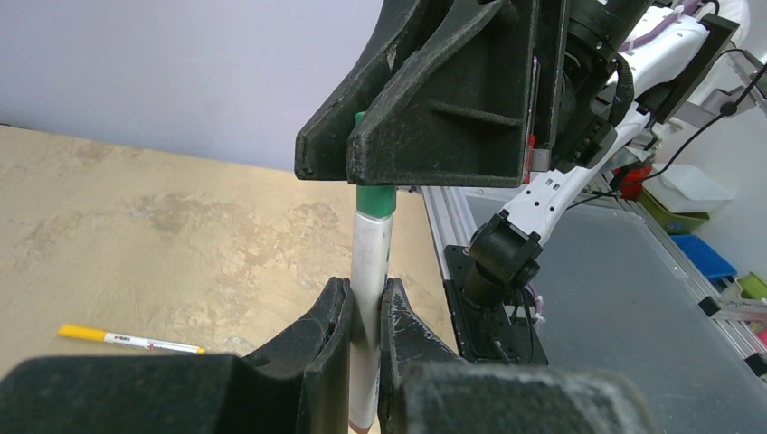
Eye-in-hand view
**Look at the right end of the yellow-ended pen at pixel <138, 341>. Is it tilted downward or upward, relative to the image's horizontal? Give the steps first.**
Ends: right <206, 351>; left <58, 330>
Result: Down

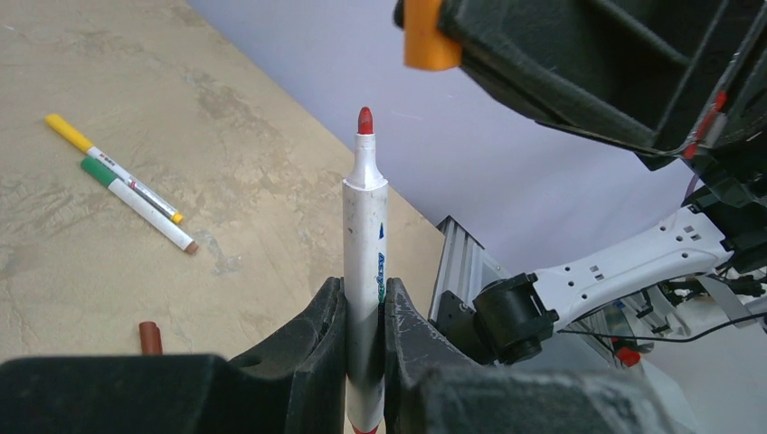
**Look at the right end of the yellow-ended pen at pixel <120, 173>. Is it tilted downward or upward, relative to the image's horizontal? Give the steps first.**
Ends: right <181, 220>; left <47, 115>
Result: Down

